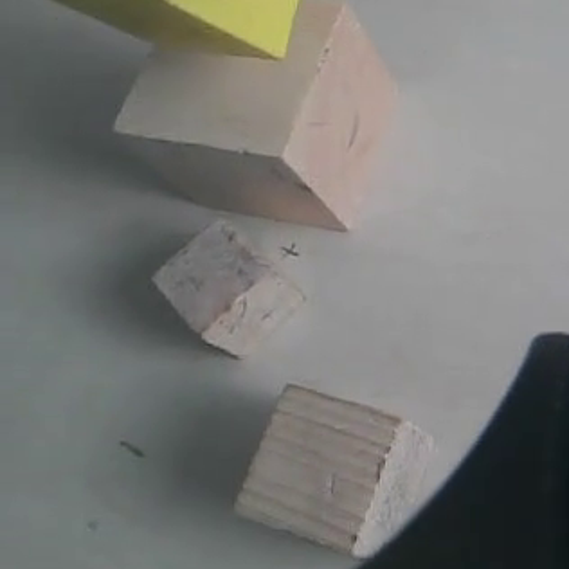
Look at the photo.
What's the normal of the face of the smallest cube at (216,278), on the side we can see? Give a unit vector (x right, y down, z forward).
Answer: [-0.39, -0.31, -0.86]
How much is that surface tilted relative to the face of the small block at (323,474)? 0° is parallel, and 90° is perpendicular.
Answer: 1°
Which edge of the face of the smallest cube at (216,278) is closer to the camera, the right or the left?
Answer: right
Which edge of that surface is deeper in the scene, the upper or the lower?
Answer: upper
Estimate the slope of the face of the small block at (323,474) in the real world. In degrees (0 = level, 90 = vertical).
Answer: 1°
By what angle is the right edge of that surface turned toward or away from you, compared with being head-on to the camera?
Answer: toward by 22°
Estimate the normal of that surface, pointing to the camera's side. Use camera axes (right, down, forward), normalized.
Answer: [-0.40, -0.33, -0.85]
